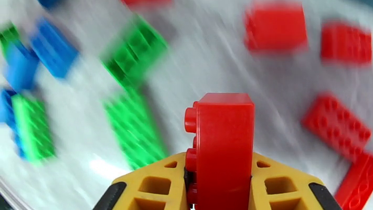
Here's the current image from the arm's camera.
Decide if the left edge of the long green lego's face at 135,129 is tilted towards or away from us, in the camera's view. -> Away from us
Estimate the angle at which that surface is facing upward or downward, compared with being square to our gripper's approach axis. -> 39° upward
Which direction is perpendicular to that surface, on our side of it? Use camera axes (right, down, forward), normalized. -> [-0.13, 0.03, -0.99]
